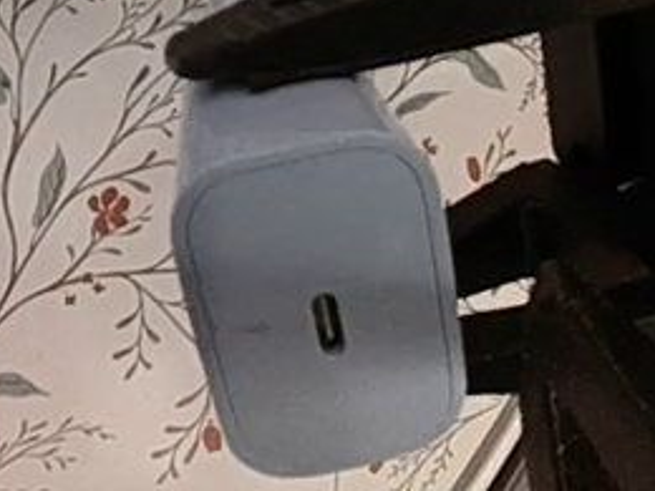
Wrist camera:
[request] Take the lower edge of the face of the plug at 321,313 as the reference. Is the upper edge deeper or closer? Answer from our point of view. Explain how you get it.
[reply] Normal (right, down, forward): [0.15, 0.43, -0.89]
Result: Closer.
